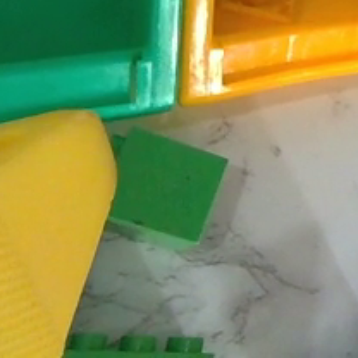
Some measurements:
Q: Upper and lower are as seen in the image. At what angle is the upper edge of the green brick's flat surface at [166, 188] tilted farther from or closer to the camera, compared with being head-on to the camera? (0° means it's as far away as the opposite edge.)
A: farther from the camera by 9 deg
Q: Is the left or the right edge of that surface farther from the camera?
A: the right edge
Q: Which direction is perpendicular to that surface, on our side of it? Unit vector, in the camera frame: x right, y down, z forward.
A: (0.19, -0.16, -0.97)
